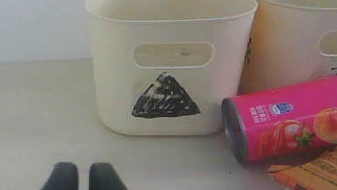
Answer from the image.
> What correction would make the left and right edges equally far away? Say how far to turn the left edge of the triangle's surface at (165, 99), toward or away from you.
turn it away from me by 9°
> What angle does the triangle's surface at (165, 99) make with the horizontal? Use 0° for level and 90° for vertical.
85°
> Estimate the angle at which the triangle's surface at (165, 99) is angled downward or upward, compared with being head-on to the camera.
down by 35°
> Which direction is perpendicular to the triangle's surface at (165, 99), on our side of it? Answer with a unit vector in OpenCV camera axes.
[0.13, 0.56, -0.82]
